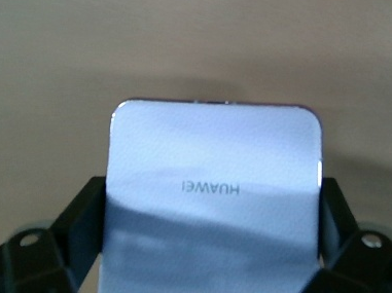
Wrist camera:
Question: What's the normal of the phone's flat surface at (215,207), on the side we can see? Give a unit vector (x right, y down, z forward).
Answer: [-0.12, 0.10, -0.99]

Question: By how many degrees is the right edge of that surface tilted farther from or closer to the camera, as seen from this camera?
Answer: closer to the camera by 4°

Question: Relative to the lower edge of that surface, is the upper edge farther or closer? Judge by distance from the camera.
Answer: closer

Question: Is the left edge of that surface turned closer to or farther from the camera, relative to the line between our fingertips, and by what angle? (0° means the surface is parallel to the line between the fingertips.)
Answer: farther from the camera by 1°

